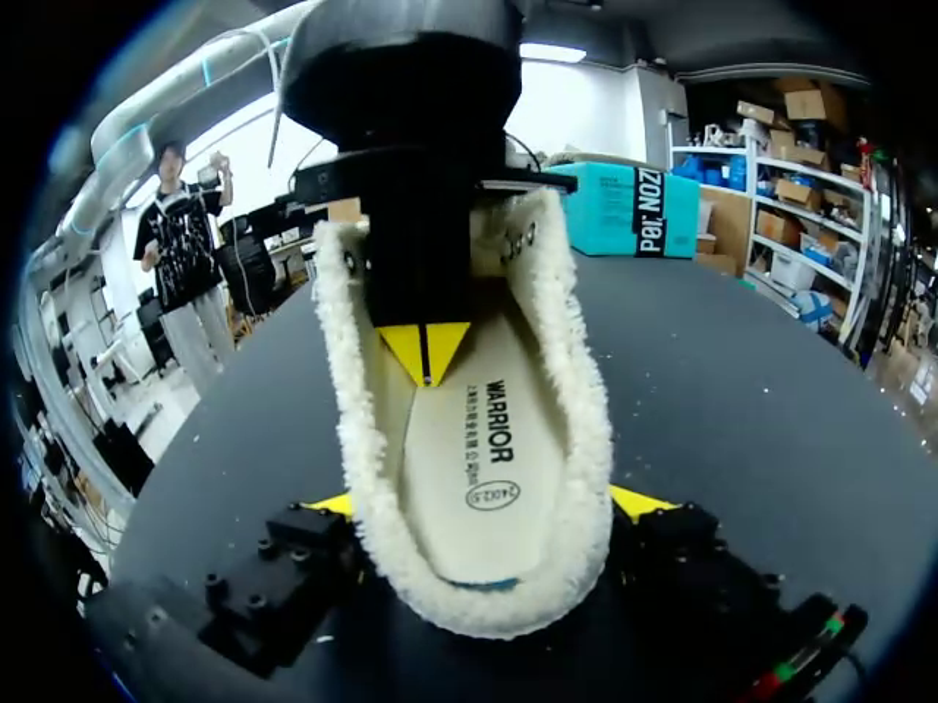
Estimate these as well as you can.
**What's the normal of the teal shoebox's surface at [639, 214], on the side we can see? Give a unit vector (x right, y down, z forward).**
[0.06, 0.50, -0.86]

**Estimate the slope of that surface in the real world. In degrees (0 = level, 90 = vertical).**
89°

